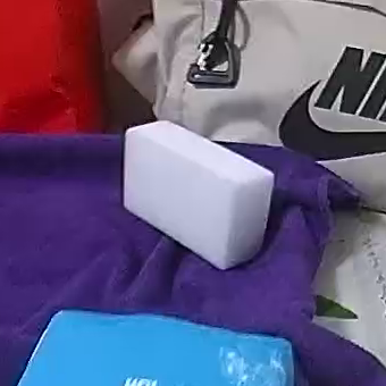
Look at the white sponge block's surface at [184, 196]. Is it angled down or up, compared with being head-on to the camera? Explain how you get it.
Normal (right, down, forward): (-0.71, 0.18, -0.68)
Result: Down
